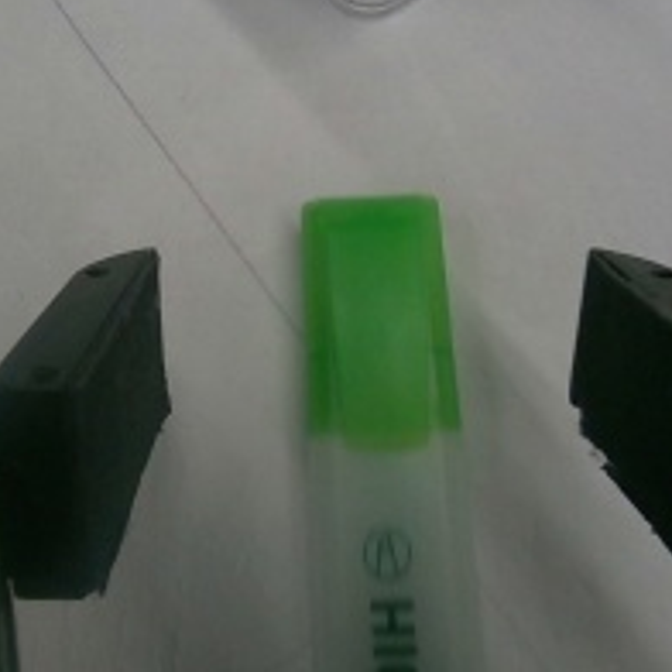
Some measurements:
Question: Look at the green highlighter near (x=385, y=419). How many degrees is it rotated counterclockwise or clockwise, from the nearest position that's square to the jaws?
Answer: 4° CCW

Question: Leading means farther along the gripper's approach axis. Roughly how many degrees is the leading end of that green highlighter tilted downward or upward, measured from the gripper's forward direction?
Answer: 53° up

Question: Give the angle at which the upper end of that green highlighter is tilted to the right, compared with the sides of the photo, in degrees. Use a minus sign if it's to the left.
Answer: -5

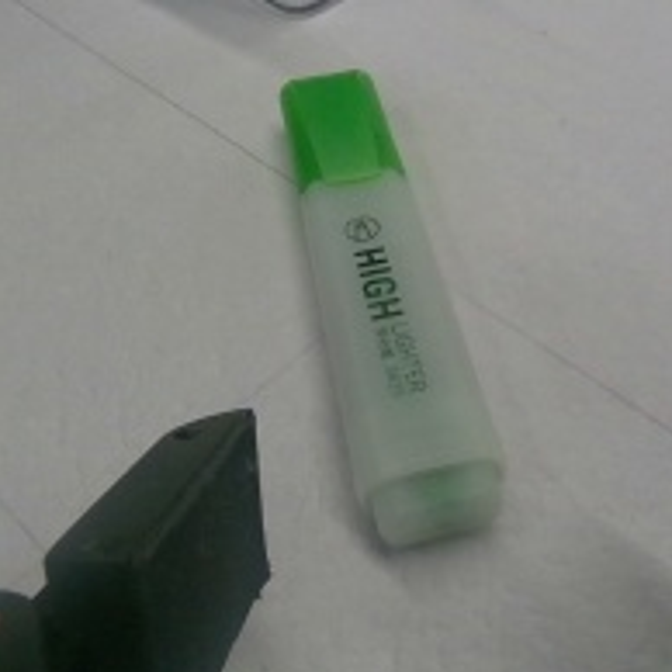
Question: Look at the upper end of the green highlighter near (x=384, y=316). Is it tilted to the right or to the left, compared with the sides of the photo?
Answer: left

